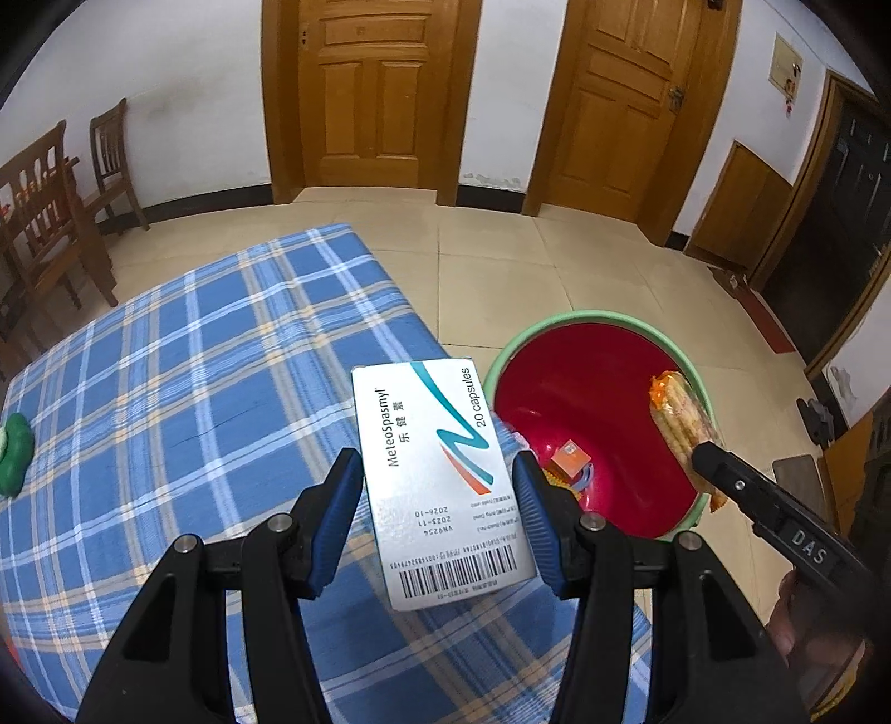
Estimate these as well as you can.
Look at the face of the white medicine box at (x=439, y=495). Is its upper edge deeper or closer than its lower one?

Deeper

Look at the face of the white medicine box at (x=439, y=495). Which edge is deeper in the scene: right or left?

The right edge

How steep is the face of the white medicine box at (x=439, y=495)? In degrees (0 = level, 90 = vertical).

6 degrees

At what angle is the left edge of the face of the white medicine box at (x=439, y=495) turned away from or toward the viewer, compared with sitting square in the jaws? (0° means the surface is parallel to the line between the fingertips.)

8 degrees toward the viewer

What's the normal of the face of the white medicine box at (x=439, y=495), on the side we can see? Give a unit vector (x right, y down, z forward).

x=0.16, y=-0.56, z=-0.81

